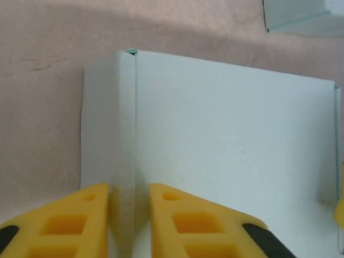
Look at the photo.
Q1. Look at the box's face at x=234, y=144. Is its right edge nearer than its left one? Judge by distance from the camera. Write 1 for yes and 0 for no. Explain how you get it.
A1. Normal (right, down, forward): [0.61, 0.06, -0.79]
Result: 0

